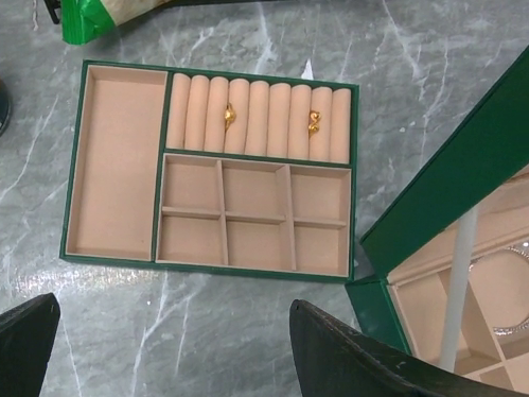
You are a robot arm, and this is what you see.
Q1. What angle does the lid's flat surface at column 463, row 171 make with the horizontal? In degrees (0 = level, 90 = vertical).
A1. 89 degrees

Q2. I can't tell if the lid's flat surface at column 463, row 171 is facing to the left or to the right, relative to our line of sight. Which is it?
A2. To the left

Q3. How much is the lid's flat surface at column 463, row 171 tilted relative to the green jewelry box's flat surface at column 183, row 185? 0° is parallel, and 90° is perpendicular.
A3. 90 degrees

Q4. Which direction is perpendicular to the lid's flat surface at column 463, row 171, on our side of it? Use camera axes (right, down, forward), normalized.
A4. [-0.95, 0.21, -0.25]

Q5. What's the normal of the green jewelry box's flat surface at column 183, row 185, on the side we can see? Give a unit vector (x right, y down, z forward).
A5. [0.18, -0.24, -0.95]

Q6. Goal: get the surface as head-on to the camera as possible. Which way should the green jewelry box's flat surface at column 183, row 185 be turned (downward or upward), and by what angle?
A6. Turn it 16 degrees downward

